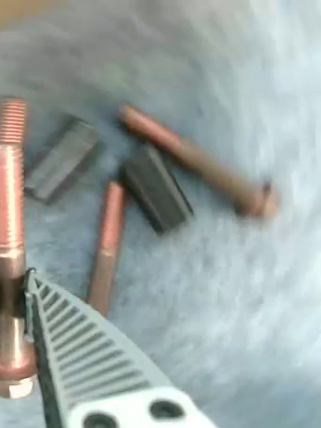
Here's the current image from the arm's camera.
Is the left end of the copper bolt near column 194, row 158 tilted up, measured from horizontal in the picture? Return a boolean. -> true
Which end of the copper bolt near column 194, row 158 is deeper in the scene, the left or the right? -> right
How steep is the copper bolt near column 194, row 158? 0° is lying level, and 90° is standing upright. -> 4 degrees
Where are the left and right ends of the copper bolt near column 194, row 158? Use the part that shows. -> column 122, row 107 and column 273, row 215
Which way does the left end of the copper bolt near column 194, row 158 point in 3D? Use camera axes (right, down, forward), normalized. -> (-0.77, -0.58, -0.26)
